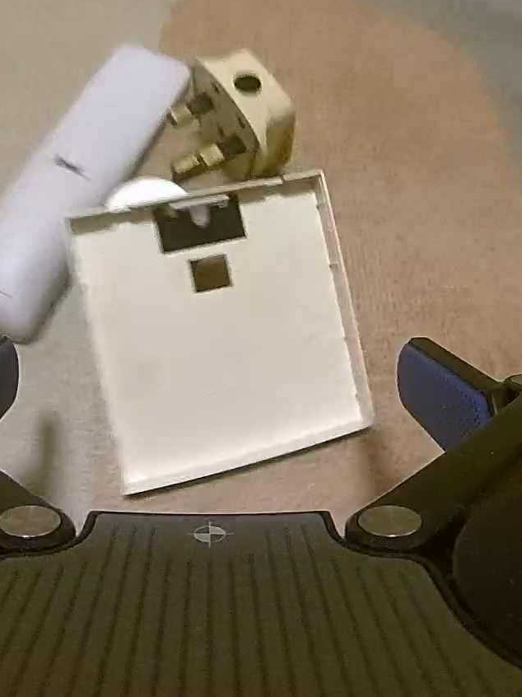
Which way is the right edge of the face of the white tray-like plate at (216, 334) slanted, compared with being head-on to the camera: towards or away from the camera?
away from the camera
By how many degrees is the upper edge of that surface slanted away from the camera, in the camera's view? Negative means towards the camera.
-1
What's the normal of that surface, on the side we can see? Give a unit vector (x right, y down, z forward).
[0.29, 0.04, -0.95]
